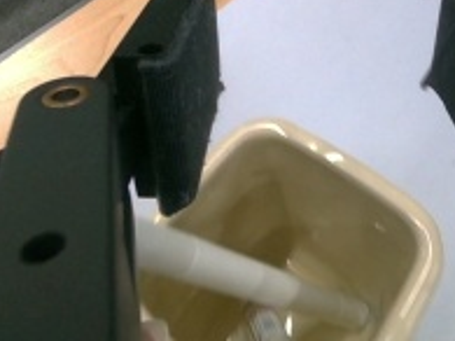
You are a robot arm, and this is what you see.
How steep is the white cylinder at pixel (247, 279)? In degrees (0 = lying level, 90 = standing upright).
52 degrees
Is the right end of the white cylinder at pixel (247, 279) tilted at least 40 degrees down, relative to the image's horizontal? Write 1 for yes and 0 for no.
0
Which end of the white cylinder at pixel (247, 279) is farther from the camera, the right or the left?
the right end
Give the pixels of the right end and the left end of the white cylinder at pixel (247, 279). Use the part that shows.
(368, 316) and (128, 241)
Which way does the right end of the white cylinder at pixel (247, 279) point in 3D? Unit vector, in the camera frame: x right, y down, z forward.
(0.67, 0.35, 0.66)
